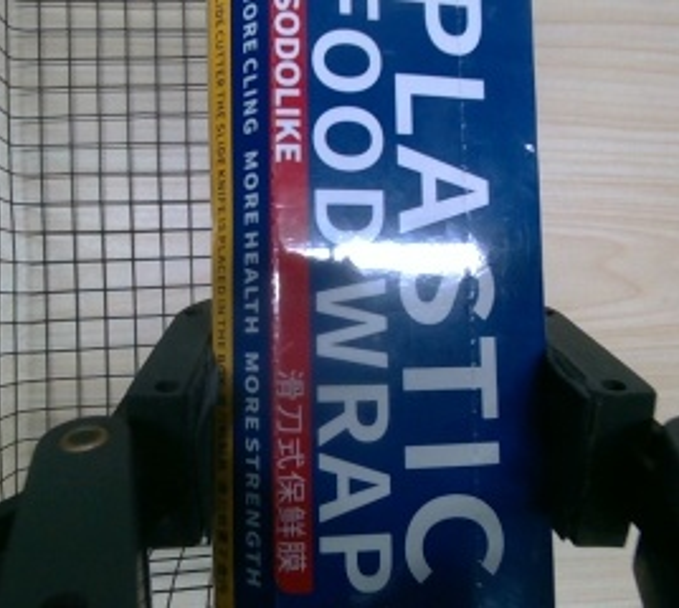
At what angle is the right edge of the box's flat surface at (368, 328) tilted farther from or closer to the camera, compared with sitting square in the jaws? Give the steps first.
Normal (right, down, forward): (0.18, -0.08, -0.98)
Line between the fingertips: (1.00, 0.00, 0.05)
Result: farther by 7 degrees
